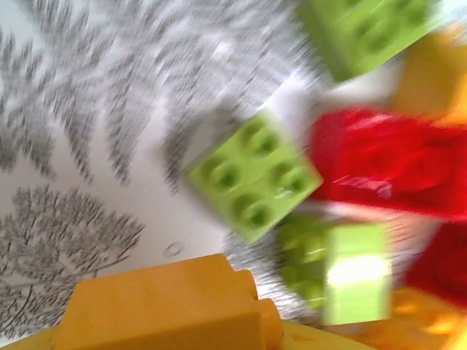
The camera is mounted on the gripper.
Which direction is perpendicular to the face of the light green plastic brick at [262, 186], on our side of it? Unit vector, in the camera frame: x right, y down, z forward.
[0.24, 0.01, -0.97]

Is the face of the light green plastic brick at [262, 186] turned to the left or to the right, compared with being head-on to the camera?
To the right.

